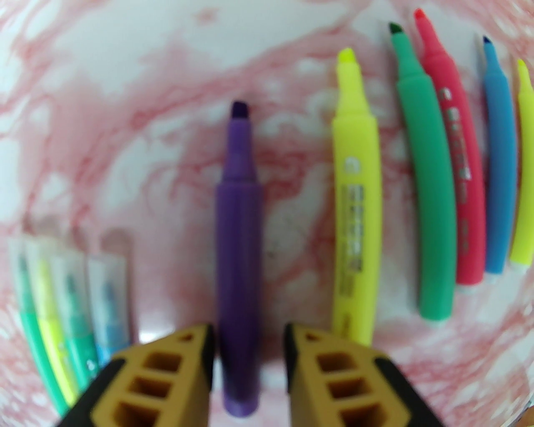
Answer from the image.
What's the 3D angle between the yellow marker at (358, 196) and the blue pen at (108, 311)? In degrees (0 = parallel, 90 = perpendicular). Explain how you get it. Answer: Ends: lower (348, 345); upper (344, 48)
Axis, upper to lower (right, down, forward): x=0.02, y=1.00, z=0.06
Other ends: upper (107, 253); lower (114, 367)
Other axis, lower to upper: x=0.05, y=-1.00, z=0.06
Result: 8 degrees
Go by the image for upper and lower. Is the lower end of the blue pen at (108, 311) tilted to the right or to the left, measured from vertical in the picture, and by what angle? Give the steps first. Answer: Ends: lower (114, 367); upper (107, 253)
Result: 4 degrees right
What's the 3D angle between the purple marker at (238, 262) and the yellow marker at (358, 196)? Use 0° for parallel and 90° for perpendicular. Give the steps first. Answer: Ends: upper (238, 101); lower (241, 417)
Axis, lower to upper (right, down, forward): x=0.00, y=-1.00, z=-0.06
Other ends: upper (344, 48); lower (348, 345)
Other axis, lower to upper: x=-0.02, y=-1.00, z=-0.06
Result: 1 degree
